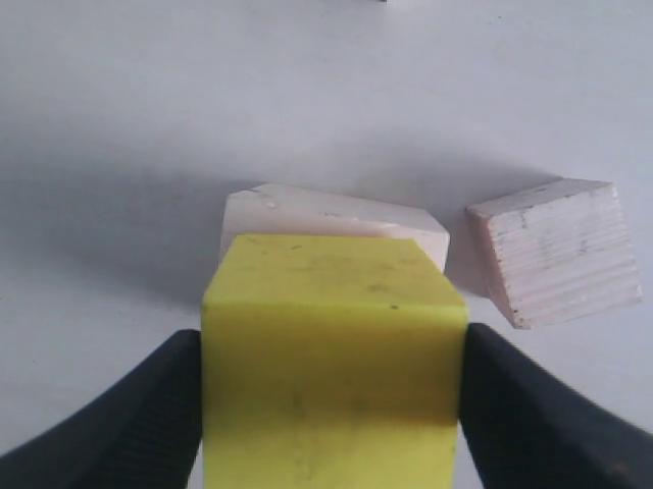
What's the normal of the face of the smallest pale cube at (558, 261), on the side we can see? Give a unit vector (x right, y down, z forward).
[-0.09, 0.17, -0.98]

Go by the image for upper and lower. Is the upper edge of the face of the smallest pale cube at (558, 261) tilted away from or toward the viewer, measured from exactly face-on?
toward

